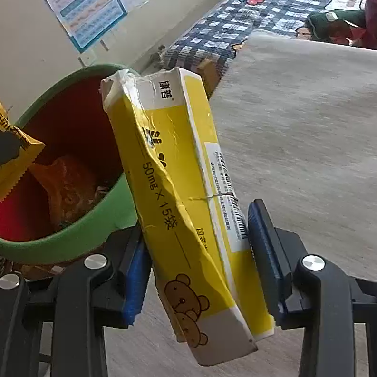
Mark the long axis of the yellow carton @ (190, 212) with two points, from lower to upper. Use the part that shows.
(237, 358) and (148, 62)
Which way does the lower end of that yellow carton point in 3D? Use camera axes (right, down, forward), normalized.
[0.28, 0.94, -0.19]
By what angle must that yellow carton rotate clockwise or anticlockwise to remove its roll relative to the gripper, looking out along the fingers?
Turn it clockwise by 20°.
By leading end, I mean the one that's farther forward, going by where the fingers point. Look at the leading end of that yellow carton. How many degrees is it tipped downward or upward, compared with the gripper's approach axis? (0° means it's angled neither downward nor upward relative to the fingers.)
Up by 54°.
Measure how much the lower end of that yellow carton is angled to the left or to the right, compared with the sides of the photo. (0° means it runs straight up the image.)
Right by 17°.
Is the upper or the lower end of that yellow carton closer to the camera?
Lower.
